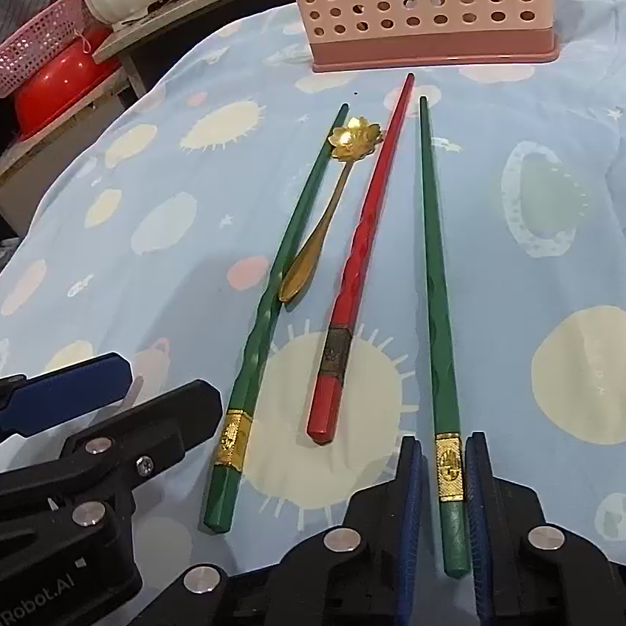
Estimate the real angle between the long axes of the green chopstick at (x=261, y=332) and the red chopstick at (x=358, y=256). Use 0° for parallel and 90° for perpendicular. 2 degrees
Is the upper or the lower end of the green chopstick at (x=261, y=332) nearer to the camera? the lower end
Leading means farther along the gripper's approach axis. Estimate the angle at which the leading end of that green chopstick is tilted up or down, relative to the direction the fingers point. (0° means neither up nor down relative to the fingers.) 42 degrees up
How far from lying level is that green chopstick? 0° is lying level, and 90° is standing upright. 1 degree
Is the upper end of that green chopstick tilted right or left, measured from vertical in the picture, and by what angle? 16 degrees right
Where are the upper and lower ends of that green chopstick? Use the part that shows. (x=330, y=139) and (x=215, y=532)
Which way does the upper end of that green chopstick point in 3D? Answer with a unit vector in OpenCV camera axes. [0.20, -0.80, 0.57]
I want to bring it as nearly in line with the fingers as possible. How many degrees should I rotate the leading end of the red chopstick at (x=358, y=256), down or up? turn it 42 degrees down
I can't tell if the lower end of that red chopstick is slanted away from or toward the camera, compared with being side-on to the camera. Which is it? toward the camera
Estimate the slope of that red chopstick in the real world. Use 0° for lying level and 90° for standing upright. 1 degree
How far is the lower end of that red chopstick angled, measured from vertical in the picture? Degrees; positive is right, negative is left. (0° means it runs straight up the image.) -14
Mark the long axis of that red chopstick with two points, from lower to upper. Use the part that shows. (x=317, y=444) and (x=411, y=73)
